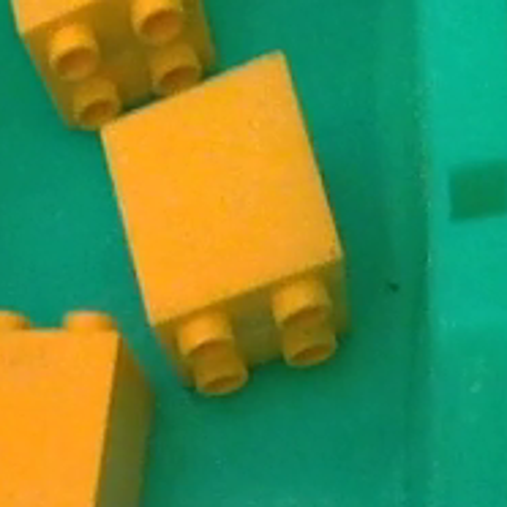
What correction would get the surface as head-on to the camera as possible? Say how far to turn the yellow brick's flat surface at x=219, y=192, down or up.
Turn it down by 28°
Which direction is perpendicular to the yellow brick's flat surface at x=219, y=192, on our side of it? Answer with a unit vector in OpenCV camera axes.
x=-0.13, y=-0.42, z=-0.90
